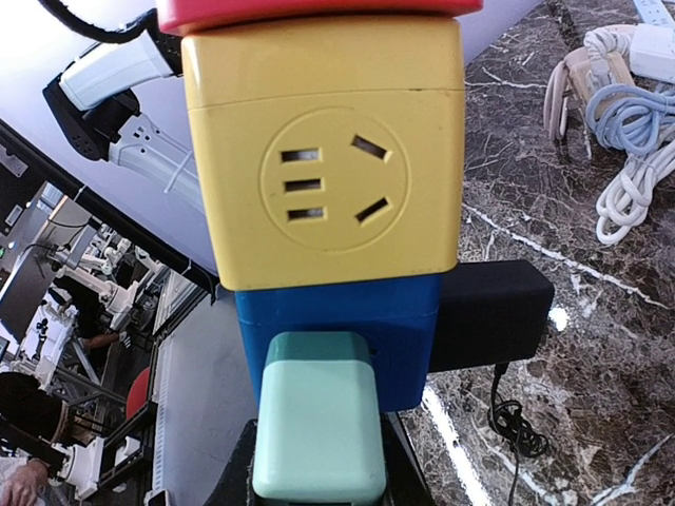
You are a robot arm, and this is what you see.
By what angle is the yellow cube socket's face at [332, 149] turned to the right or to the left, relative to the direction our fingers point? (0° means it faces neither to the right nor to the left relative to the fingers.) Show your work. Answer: Normal (right, down, forward): (0.07, 0.47, -0.88)
Fingers: (-0.02, -0.43, 0.90)
Result: 3 degrees to the right
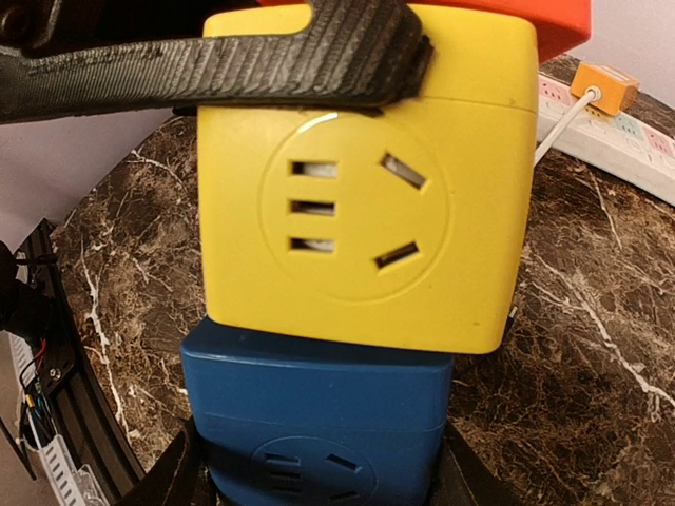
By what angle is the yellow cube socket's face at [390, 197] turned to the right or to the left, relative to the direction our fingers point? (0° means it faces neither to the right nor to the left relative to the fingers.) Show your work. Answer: Normal (right, down, forward): (-0.17, 0.30, -0.94)
Fingers: (-0.02, -0.43, 0.90)
Result: 11 degrees to the left
